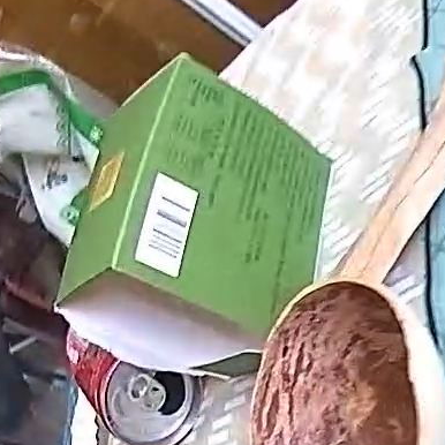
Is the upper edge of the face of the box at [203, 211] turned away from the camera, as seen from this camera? yep
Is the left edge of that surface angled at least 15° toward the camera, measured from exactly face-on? yep
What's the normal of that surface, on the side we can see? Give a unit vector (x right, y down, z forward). [0.55, -0.24, -0.80]
